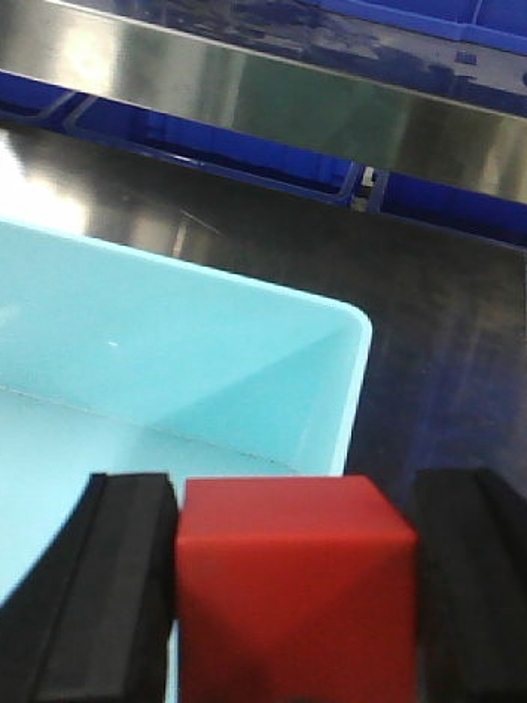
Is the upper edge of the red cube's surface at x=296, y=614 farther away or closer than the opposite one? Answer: closer
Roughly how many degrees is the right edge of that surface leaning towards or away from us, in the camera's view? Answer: 7° away from us
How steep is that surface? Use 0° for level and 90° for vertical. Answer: 60°
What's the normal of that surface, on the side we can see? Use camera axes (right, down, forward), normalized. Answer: [0.06, 0.23, -0.97]
